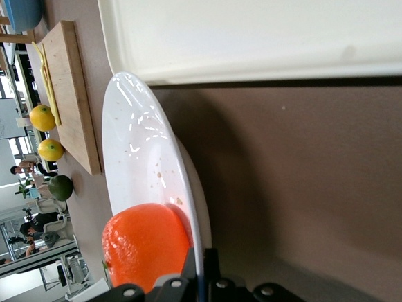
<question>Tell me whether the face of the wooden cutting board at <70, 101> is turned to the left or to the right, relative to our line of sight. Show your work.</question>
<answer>Normal (right, down, forward): x=-0.82, y=0.20, z=-0.54
Result: Left</answer>
